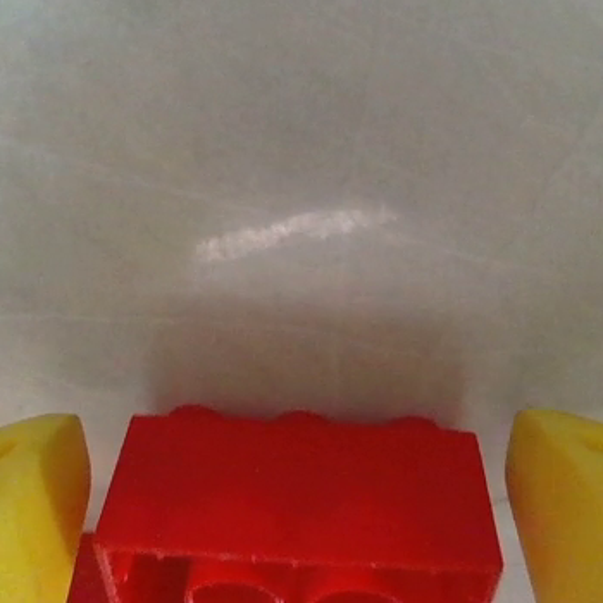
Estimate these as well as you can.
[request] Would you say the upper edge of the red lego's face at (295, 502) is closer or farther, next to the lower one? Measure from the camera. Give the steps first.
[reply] Normal (right, down, forward): [0.02, -0.73, -0.68]
Result: Farther
